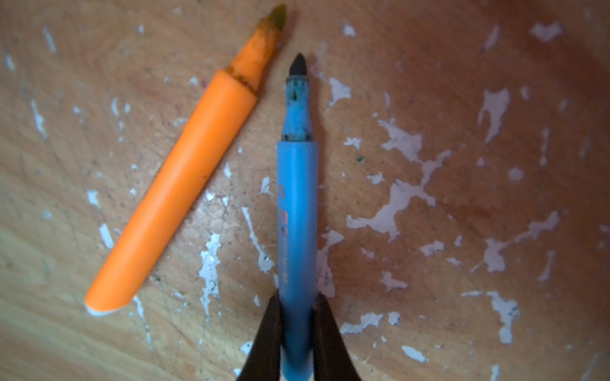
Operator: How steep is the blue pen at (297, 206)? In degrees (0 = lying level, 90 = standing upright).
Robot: 4 degrees
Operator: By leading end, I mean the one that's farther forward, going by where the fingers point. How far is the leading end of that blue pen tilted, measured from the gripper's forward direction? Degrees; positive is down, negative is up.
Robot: -72
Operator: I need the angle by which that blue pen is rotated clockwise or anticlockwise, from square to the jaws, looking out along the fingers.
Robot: 0 degrees
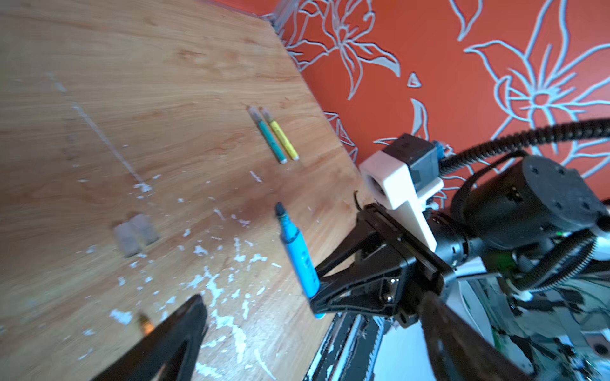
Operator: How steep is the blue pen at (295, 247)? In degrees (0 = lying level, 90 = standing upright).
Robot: 27 degrees
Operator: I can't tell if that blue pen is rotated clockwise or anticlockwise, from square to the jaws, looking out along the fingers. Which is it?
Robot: Anticlockwise
